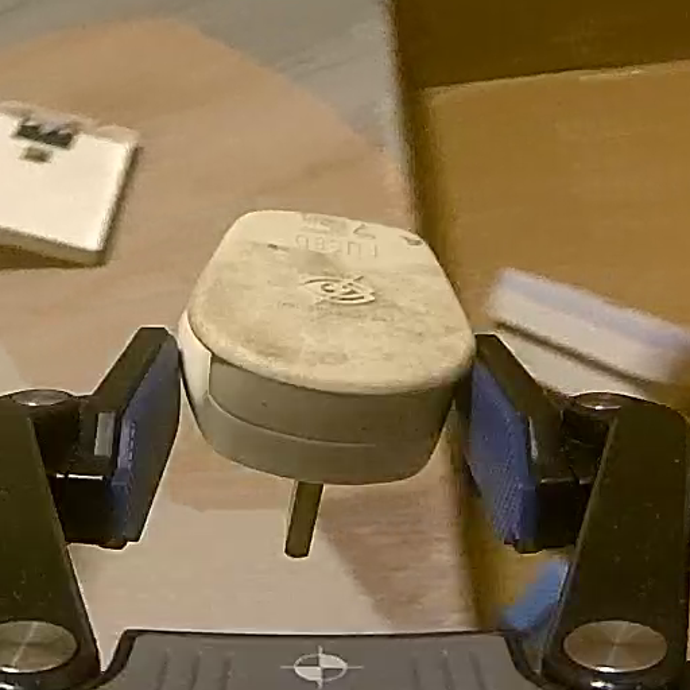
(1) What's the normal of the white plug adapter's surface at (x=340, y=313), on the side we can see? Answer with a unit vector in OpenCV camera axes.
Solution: x=0.09, y=-0.76, z=-0.64
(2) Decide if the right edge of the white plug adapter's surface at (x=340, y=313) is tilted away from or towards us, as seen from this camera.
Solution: away from us
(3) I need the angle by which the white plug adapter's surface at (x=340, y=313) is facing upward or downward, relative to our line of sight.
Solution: 52° upward
